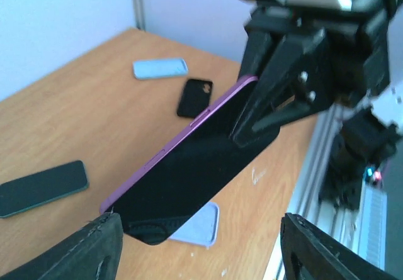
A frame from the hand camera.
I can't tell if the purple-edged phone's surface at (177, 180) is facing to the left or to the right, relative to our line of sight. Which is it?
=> To the right.
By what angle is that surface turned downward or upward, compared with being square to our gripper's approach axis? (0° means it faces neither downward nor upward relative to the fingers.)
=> 1 deg downward.
